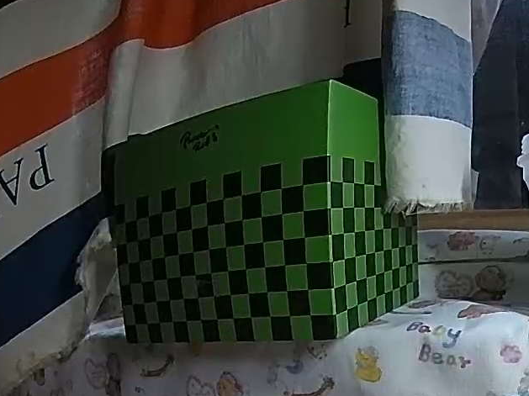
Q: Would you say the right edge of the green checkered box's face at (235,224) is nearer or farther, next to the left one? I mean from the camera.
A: Nearer
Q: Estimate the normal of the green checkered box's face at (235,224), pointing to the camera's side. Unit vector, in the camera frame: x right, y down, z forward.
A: x=-0.58, y=-0.01, z=-0.81
